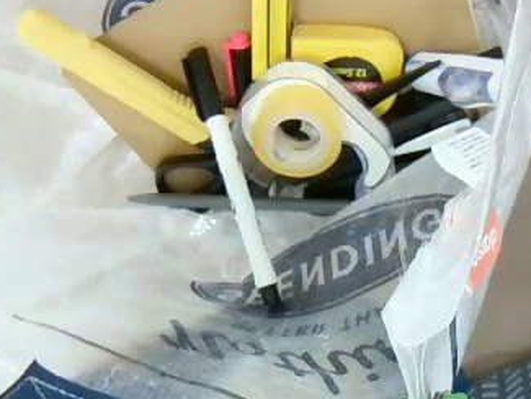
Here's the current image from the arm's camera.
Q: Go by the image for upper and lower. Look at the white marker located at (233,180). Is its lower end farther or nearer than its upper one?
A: Nearer.
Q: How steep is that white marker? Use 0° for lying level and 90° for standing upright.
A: 19 deg.
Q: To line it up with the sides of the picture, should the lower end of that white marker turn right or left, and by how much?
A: Turn it 18 deg left.
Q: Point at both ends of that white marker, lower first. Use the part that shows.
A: (276,308) and (193,50)
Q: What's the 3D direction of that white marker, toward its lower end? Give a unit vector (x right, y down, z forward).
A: x=0.31, y=0.92, z=-0.23
